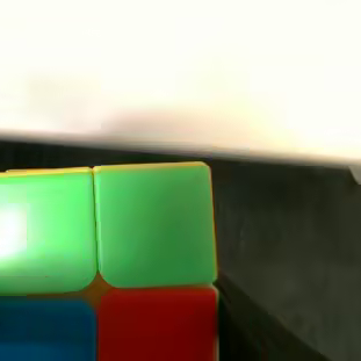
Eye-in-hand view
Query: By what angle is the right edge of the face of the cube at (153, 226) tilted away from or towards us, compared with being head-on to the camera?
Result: 10 degrees away
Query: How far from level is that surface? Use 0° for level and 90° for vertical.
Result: 10 degrees
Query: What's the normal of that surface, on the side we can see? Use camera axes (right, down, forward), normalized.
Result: x=0.24, y=-0.11, z=-0.96
